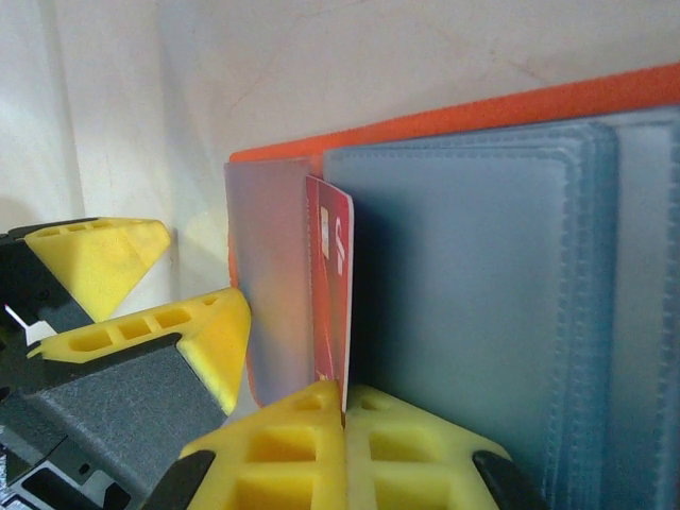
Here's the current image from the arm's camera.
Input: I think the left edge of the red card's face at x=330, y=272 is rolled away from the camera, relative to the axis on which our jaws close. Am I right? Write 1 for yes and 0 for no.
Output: 1
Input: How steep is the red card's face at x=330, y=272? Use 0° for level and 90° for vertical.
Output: 25 deg.
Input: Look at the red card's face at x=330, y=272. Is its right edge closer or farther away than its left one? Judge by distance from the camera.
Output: Closer.
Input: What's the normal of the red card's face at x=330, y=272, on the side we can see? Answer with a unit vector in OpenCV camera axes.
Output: x=-0.97, y=0.06, z=-0.23
